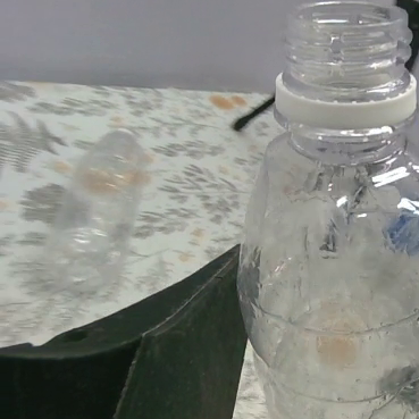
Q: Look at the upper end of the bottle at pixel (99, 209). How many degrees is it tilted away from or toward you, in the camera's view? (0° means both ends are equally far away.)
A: 47° away
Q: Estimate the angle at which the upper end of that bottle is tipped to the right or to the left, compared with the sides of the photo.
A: 18° right
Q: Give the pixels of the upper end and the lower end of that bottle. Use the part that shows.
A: (125, 130) and (72, 293)
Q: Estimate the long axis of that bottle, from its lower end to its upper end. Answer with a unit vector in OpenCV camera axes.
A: (0.04, -0.67, 0.74)
